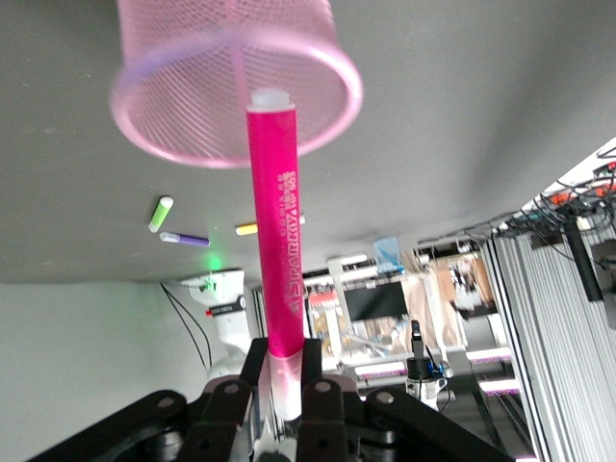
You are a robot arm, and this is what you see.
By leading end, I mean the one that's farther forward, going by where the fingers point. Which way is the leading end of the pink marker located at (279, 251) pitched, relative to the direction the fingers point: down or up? down
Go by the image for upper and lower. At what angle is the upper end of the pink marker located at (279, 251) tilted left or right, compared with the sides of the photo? left by 4 deg
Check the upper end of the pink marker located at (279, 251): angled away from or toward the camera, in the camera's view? toward the camera
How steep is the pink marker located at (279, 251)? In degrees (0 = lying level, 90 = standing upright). 52 deg
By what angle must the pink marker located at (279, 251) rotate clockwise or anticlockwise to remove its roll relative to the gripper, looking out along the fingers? 0 deg
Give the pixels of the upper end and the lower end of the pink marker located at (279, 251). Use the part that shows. (269, 89) and (290, 419)
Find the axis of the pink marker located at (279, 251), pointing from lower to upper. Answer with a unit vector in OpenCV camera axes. x=-0.02, y=-0.90, z=-0.43
